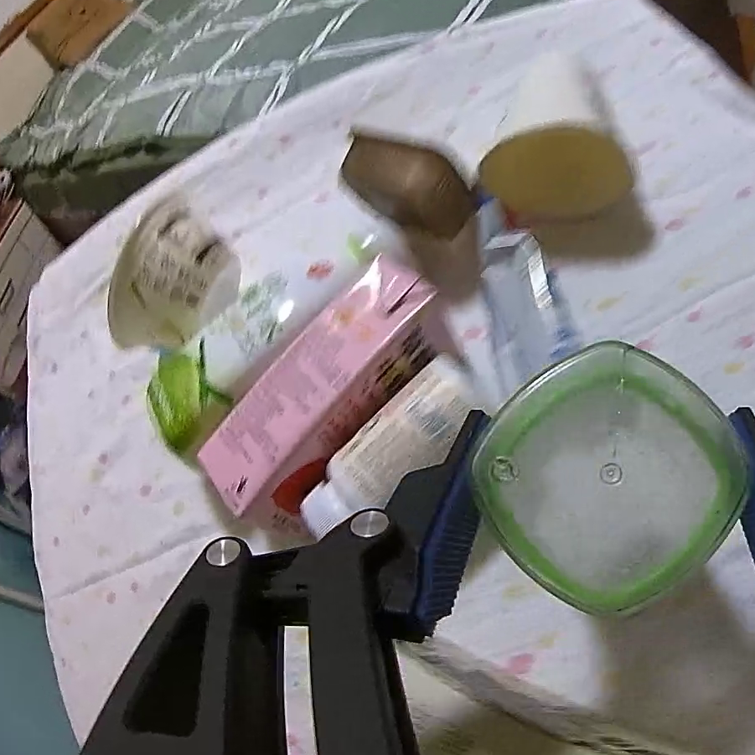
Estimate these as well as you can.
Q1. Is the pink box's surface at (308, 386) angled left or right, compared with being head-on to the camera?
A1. Left

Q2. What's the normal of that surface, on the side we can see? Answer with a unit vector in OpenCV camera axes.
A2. (-0.37, -0.44, -0.82)

